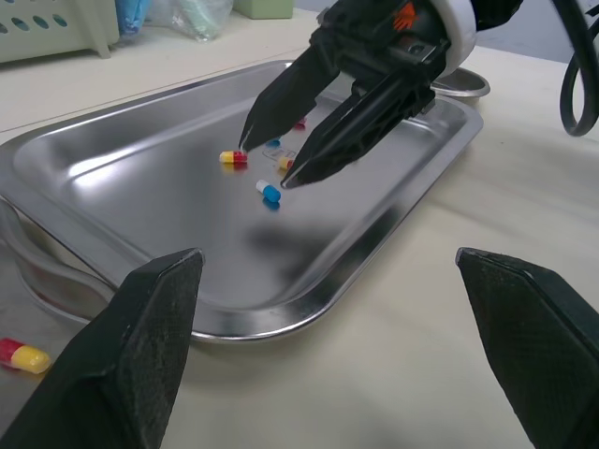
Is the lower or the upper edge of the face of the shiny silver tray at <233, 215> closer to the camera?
the lower edge
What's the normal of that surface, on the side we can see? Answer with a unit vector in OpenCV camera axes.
(0.07, -0.78, -0.62)
